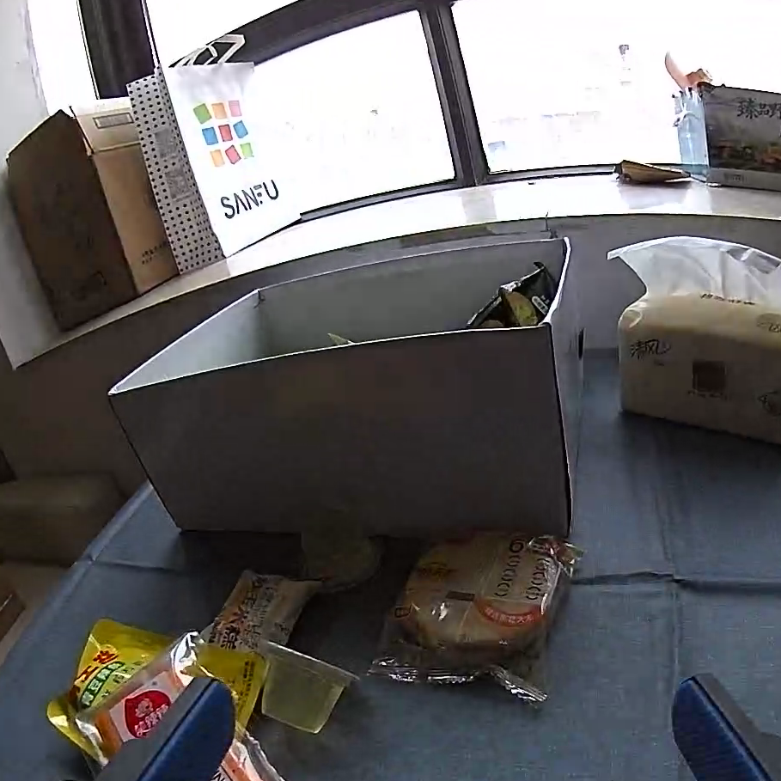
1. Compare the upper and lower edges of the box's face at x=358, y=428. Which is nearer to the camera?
The upper edge.
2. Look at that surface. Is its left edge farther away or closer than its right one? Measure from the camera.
Farther away.
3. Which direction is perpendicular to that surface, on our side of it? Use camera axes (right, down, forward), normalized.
(-0.32, 0.46, -0.83)
